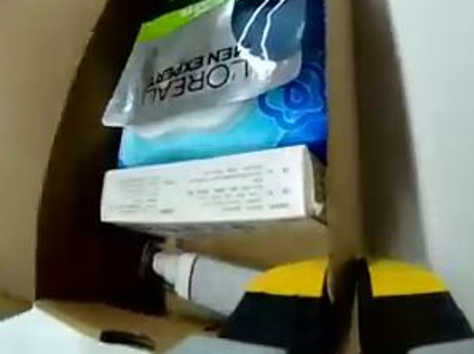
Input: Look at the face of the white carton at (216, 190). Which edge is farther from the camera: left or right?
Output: The left edge.
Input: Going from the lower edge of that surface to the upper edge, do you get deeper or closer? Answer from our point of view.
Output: Deeper.
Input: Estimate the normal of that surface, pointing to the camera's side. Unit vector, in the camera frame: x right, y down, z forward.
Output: [-0.49, -0.35, -0.80]
